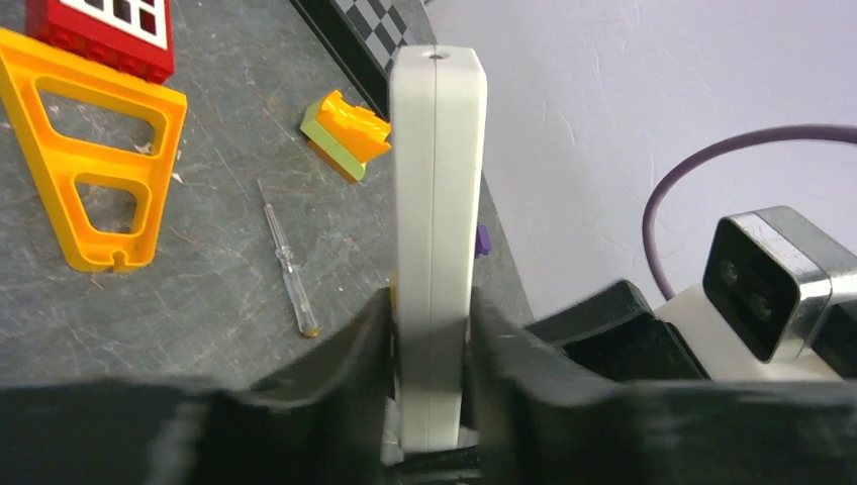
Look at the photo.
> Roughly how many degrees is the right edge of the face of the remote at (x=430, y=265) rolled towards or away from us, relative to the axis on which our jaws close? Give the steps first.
Normal (right, down, forward): [0.00, 0.48, -0.88]
Line between the fingertips: [1.00, -0.01, -0.01]
Result: 1° away
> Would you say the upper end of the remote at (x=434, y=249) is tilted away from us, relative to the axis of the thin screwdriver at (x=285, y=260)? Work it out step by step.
Ends: upper (x=443, y=45); lower (x=425, y=454)
Axis, lower to upper (right, down, forward): [0.03, -0.88, -0.48]
Other ends: upper (x=258, y=180); lower (x=312, y=338)
Other axis, lower to upper: [-0.32, -0.95, 0.01]
Result: Nope
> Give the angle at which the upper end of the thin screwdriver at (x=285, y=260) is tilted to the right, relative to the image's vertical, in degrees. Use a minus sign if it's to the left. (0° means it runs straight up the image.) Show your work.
Ends: upper (x=258, y=180); lower (x=312, y=338)
Result: -19
